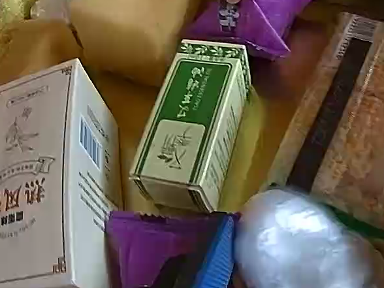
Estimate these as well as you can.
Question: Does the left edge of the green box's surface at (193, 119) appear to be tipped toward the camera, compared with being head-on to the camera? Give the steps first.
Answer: Normal (right, down, forward): (-0.24, -0.48, -0.84)
Result: No

